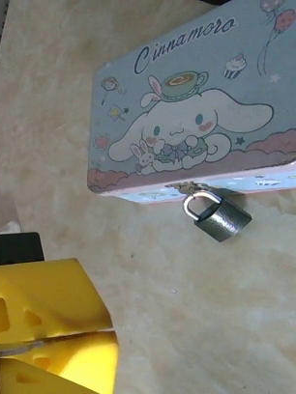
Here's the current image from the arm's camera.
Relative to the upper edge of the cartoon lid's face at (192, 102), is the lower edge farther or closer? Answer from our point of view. closer
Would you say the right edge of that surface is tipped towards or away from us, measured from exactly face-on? towards us
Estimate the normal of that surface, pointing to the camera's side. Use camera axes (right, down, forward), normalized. x=-0.55, y=-0.17, z=-0.82
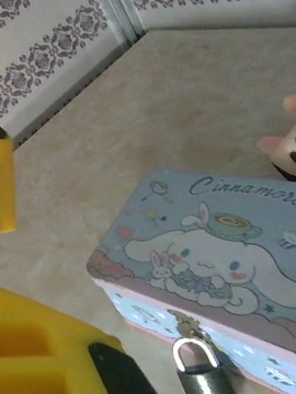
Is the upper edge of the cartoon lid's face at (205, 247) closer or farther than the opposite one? farther
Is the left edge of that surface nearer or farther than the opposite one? farther
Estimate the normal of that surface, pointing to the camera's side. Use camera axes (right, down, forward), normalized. x=-0.34, y=-0.66, z=-0.67
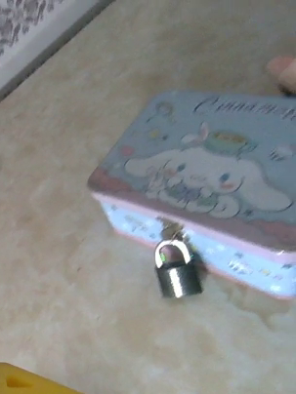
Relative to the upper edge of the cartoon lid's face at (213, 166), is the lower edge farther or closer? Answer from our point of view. closer
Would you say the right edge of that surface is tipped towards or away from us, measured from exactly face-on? towards us
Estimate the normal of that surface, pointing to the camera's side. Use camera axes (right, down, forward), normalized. x=-0.24, y=-0.59, z=-0.77
